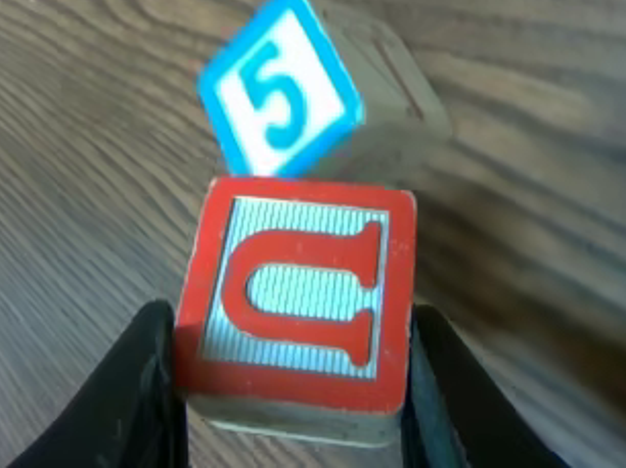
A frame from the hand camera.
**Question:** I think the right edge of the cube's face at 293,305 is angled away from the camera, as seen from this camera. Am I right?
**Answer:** No.

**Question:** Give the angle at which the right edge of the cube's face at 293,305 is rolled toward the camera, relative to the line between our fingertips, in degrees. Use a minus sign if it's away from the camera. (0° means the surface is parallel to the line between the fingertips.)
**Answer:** 7

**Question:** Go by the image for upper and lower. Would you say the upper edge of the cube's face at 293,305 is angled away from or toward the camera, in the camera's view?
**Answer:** Away.

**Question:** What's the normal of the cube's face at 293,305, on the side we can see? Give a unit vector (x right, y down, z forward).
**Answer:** [-0.12, -0.41, -0.90]

